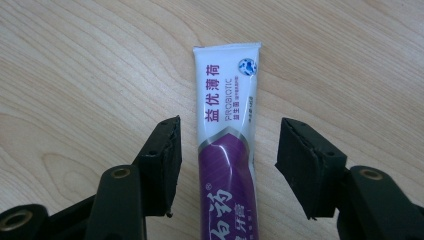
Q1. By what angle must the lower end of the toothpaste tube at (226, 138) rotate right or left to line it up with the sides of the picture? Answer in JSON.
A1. {"turn": "left", "degrees": 2}

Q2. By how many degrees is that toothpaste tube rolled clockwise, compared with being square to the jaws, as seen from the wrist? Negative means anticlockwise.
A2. 0

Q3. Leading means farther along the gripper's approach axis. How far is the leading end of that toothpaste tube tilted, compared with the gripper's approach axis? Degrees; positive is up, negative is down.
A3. 52

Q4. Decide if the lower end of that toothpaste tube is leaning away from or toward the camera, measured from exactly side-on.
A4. Toward

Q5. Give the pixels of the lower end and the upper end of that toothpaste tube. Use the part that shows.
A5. (229, 239) and (223, 44)

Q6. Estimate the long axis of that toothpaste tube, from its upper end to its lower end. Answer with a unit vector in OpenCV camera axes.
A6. x=0.00, y=0.94, z=-0.34

